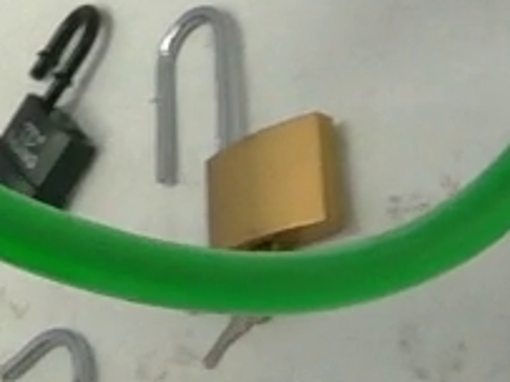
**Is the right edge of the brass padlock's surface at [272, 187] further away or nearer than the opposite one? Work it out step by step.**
Normal (right, down, forward): [-0.68, -0.27, -0.68]
Result: Nearer

